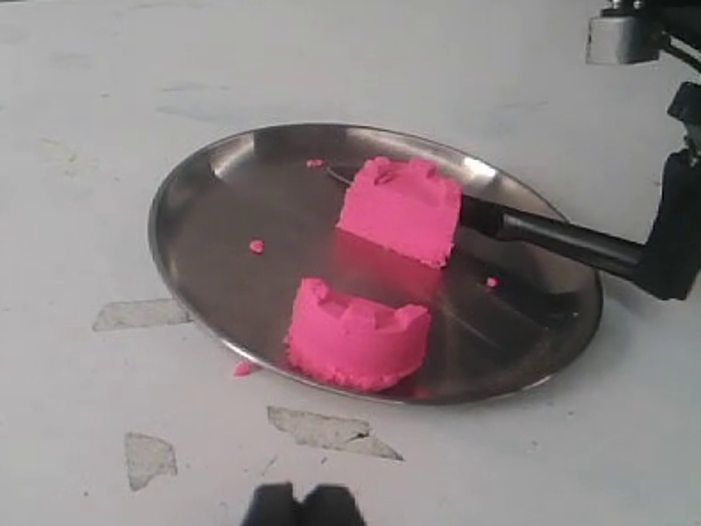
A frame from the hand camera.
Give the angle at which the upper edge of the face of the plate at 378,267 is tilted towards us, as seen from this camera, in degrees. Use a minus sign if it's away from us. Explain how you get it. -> Normal (right, down, forward): (0.16, -0.79, -0.59)
Result: -53
